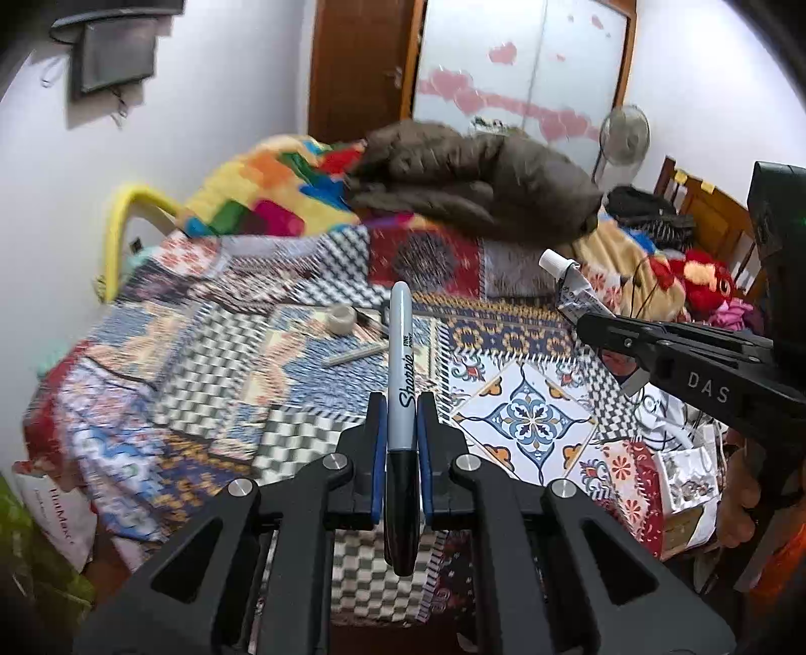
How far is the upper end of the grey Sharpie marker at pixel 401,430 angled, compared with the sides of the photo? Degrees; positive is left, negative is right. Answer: 1
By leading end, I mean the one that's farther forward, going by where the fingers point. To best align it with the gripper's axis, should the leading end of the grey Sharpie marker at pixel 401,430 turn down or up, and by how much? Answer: turn it down by 36 degrees
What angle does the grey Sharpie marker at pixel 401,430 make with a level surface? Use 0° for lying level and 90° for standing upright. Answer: 8 degrees
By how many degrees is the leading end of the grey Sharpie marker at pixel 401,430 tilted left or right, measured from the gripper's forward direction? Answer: left by 1 degree
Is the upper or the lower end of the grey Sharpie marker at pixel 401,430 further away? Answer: upper
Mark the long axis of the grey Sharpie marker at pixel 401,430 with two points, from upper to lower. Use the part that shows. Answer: 400,281 and 403,576
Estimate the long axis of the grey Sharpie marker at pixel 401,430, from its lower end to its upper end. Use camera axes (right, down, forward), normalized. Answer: x=-0.01, y=-0.79, z=0.61
